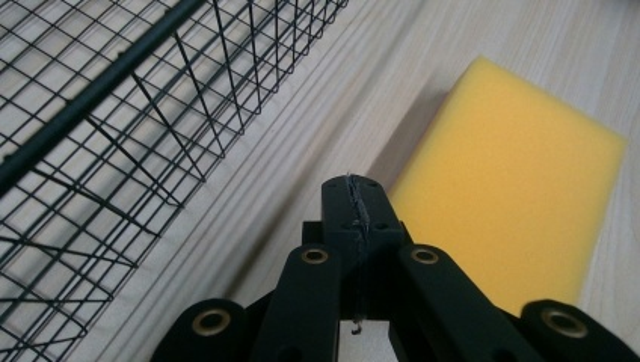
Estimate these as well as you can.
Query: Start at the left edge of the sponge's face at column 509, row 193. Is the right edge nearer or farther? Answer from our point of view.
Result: farther
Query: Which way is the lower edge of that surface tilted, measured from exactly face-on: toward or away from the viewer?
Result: toward the viewer
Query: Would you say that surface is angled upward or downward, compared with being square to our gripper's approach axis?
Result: upward
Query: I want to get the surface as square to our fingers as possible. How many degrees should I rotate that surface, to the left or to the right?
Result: turn it 7° to the left
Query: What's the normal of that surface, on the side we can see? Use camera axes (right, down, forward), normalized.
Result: [0.09, -0.34, -0.94]
